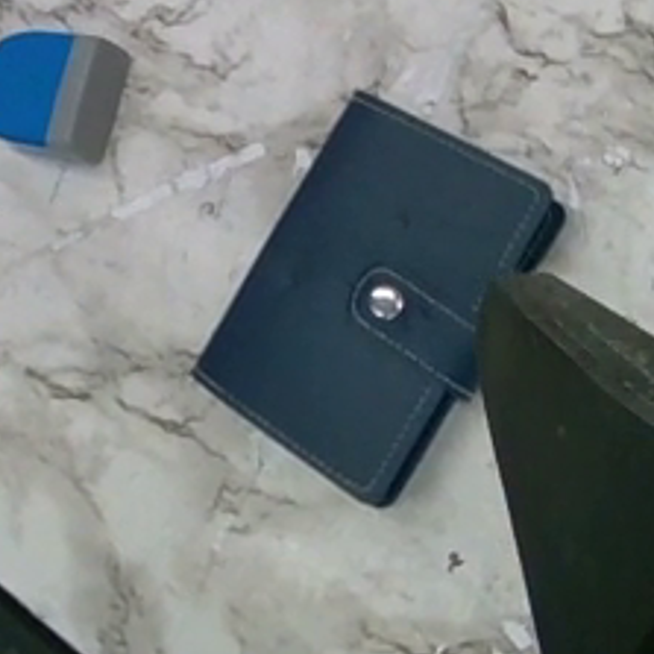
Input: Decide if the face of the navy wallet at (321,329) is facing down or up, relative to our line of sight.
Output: Up.
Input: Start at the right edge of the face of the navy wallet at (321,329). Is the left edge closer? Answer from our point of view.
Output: No.
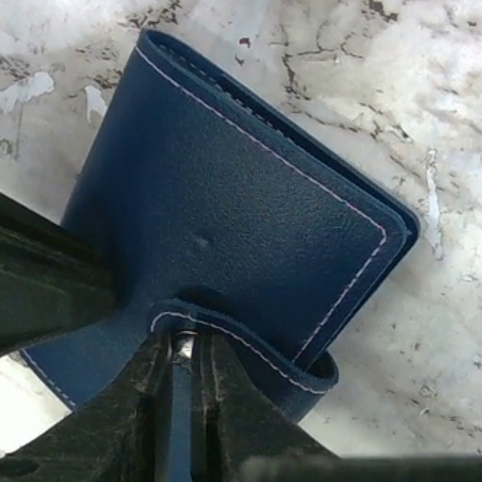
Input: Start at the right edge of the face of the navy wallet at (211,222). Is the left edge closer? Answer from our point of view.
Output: No.
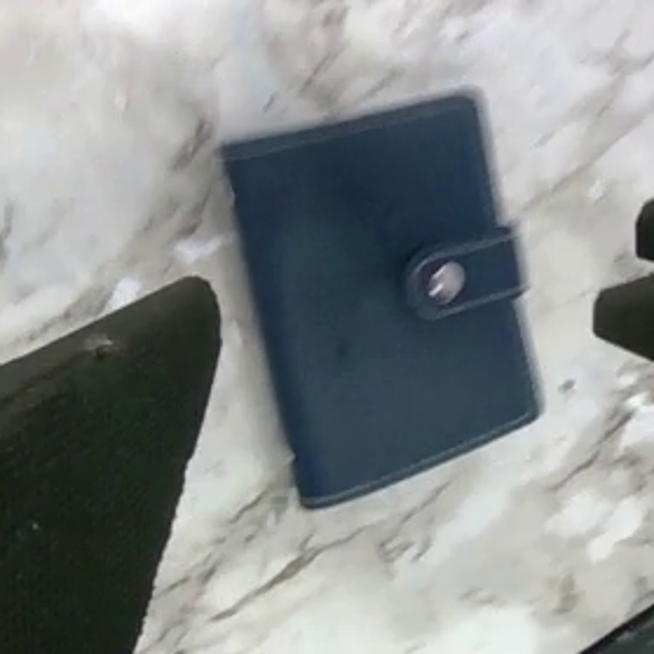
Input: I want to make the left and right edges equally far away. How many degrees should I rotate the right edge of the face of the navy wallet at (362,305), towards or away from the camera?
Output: Turn it 21 degrees towards the camera.
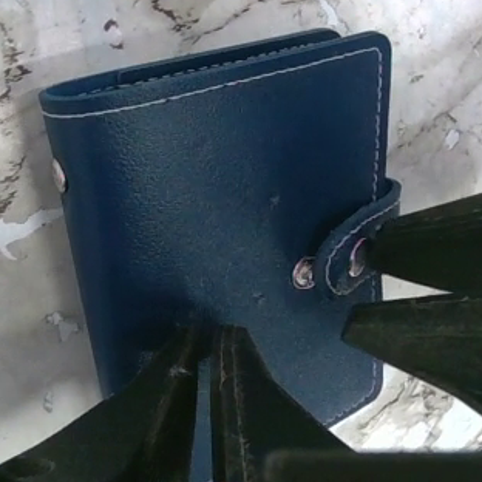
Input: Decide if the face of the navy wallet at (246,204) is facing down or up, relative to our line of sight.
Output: Down.
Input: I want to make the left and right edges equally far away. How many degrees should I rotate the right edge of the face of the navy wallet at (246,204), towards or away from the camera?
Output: Turn it 32 degrees towards the camera.
